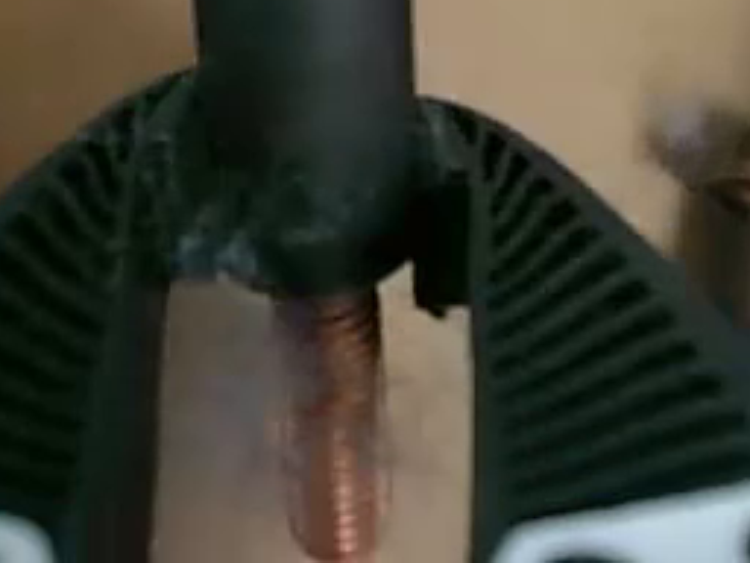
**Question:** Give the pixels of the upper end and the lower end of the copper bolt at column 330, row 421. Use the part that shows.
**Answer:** column 329, row 292 and column 332, row 559

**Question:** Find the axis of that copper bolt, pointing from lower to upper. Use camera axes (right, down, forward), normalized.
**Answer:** [0.01, -0.73, -0.69]

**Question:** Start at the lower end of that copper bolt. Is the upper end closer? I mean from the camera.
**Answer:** yep

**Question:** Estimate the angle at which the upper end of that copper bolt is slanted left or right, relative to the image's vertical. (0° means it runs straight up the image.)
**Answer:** left by 1 degree

